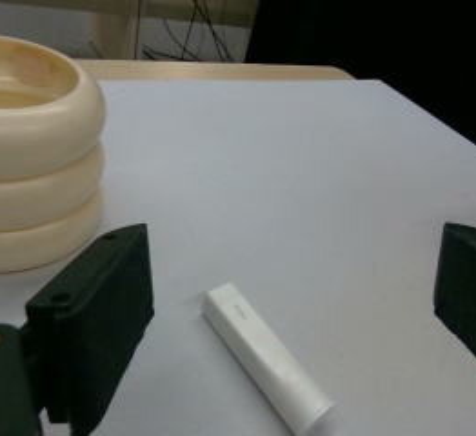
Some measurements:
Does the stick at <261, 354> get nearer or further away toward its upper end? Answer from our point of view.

further away

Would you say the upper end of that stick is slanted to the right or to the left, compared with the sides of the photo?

to the left

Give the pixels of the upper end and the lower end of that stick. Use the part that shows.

<211, 290> and <317, 424>

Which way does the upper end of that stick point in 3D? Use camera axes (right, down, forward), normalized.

x=-0.59, y=-0.62, z=0.52

